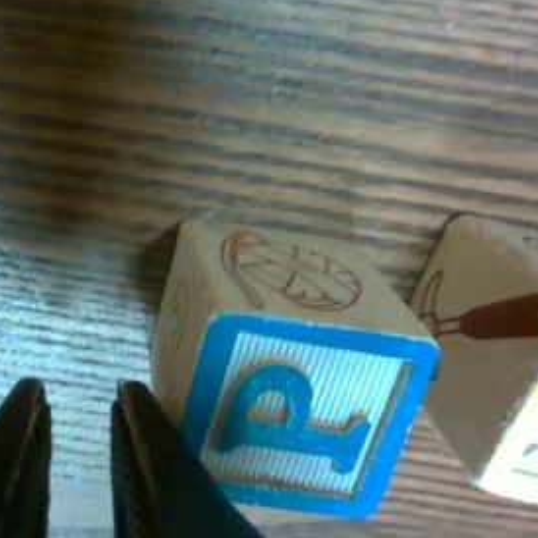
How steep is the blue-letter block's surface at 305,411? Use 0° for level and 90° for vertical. 4°
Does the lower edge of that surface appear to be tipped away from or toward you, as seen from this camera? Away
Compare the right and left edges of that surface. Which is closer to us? The left edge
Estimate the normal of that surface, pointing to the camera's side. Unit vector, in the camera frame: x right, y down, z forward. [0.27, 0.39, -0.88]
